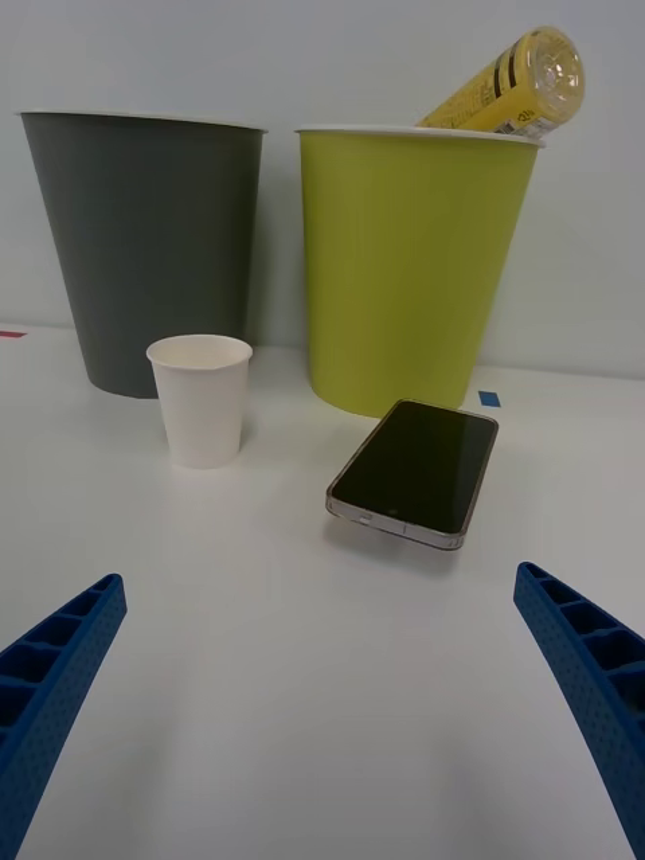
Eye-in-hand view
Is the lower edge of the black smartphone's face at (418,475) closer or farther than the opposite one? Closer.
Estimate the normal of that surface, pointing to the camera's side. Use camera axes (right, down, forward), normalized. x=0.07, y=-0.88, z=-0.47
